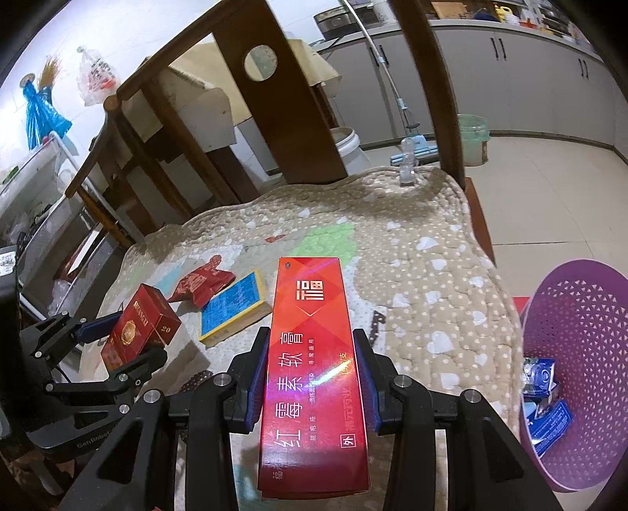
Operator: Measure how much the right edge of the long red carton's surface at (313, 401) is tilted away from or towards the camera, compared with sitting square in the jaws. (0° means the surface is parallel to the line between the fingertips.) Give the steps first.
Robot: Normal (right, down, forward): x=0.02, y=-0.82, z=-0.57
Line between the fingertips: x=1.00, y=0.00, z=0.02
Result: 0°
